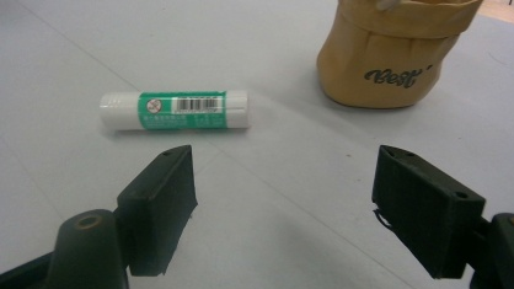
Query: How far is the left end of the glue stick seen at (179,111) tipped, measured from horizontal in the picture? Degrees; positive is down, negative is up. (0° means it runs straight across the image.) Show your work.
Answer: Ends: left (100,111); right (247,111)
Result: 0
